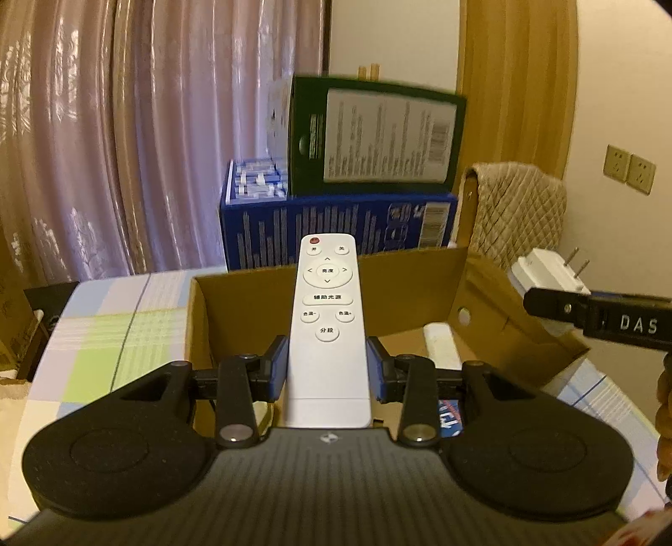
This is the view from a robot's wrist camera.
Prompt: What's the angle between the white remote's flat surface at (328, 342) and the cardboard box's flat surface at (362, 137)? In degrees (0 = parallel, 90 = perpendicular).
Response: 85 degrees

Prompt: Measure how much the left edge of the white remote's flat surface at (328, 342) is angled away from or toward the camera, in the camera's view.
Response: 2 degrees away

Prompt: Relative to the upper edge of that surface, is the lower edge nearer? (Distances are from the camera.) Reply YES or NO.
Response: YES

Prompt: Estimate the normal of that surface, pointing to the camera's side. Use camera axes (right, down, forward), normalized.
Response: x=-0.02, y=-0.78, z=-0.63

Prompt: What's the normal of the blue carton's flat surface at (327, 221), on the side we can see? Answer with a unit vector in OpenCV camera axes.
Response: x=0.28, y=0.52, z=-0.81

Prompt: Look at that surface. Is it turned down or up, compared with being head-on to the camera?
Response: down

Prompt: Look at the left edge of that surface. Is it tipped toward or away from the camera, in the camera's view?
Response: toward

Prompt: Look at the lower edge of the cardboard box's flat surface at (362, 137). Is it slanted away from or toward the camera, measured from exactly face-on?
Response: away

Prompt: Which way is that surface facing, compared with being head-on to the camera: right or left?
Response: right

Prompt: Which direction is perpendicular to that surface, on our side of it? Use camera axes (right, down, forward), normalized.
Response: x=0.28, y=0.53, z=-0.80

